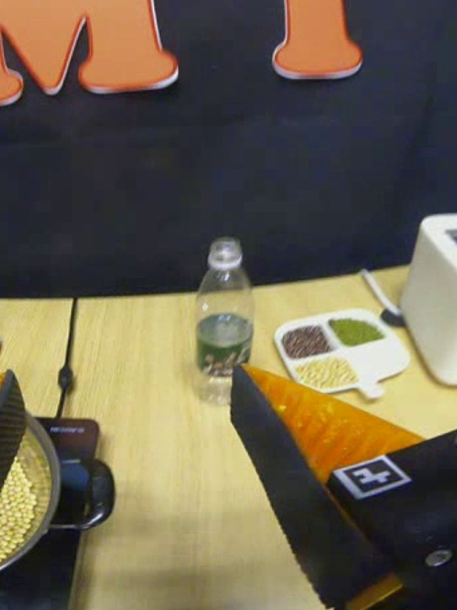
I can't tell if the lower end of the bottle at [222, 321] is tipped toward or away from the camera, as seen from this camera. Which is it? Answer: Away.
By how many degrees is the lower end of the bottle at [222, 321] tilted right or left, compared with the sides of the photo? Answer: Left by 6 deg.
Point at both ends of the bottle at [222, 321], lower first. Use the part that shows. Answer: [212, 404] and [229, 237]
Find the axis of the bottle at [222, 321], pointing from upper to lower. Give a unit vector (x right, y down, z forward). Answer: (-0.06, 0.90, 0.44)
